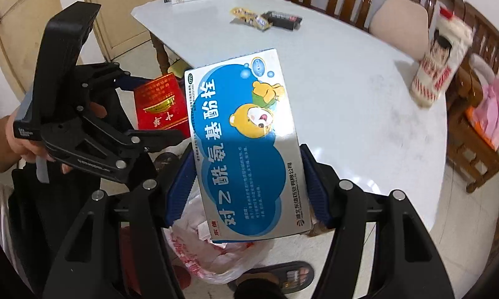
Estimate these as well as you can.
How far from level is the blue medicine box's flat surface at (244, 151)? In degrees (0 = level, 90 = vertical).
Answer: 31 degrees
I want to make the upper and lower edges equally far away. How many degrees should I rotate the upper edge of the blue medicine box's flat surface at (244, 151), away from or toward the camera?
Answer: 0 degrees
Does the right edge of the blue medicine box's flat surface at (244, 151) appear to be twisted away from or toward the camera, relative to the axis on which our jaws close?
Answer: Toward
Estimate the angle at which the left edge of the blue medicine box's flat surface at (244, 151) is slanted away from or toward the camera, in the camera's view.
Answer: 11 degrees away
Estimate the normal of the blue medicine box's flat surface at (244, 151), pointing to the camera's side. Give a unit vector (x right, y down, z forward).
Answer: x=-0.17, y=-0.01, z=-0.99
